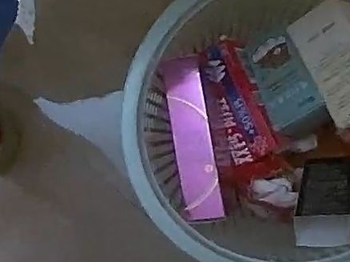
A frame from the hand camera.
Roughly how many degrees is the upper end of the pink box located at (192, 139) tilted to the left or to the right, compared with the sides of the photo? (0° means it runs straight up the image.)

left by 10 degrees

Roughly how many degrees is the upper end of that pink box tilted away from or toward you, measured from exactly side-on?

away by 4 degrees

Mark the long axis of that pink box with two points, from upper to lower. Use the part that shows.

(177, 57) and (207, 221)

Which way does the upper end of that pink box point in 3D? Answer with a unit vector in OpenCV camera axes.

[-0.15, -0.98, 0.09]

